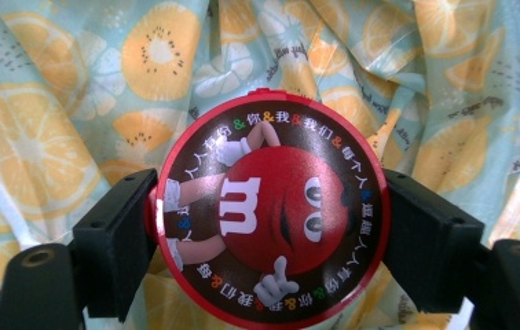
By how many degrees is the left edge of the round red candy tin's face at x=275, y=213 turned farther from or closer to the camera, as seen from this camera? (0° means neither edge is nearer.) Closer by 9 deg.
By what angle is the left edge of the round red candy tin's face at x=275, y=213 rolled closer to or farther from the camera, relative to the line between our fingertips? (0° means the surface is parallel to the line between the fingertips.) Closer by 1 deg.
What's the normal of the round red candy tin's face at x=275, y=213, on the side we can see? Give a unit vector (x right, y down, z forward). (0.11, -0.01, -0.99)
